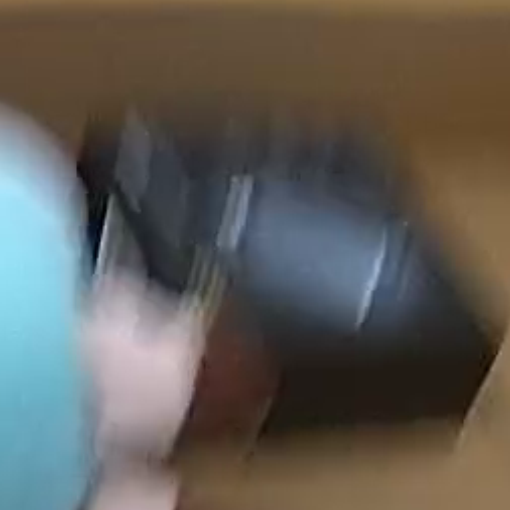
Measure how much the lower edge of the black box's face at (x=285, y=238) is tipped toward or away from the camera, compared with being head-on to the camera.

54° toward

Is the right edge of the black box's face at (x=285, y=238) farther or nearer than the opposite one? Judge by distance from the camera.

farther

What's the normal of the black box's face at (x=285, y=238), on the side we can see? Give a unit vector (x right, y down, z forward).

[0.25, -0.78, -0.58]

